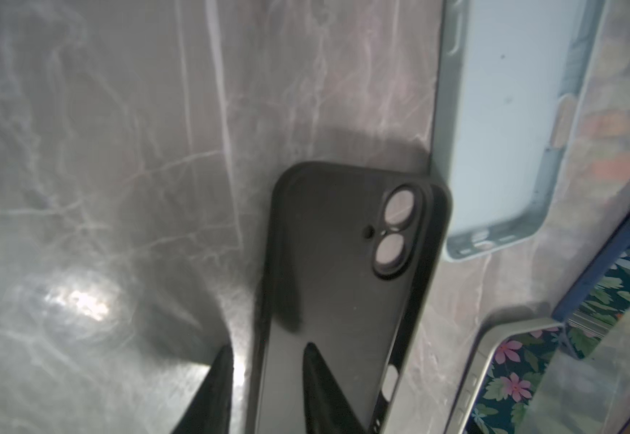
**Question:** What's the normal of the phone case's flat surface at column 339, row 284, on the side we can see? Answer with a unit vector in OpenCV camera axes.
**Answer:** (0.46, 0.28, -0.85)

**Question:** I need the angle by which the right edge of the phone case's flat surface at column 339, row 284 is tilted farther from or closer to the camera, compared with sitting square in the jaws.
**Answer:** 17 degrees farther from the camera

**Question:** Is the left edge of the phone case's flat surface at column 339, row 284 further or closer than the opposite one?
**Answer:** Closer

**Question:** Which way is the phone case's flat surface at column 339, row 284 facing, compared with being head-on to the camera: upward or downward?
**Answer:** Downward

